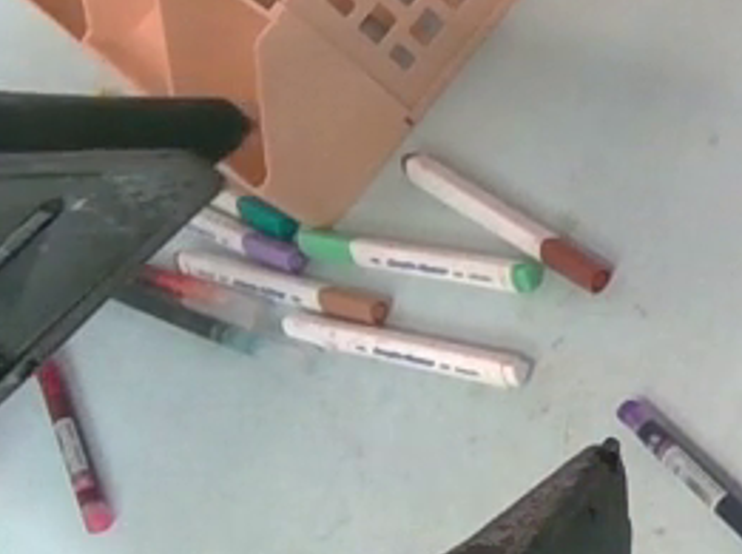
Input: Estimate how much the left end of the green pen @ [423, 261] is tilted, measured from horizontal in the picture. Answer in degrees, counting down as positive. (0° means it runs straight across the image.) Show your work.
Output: Ends: left [296, 241]; right [543, 280]
Result: -9
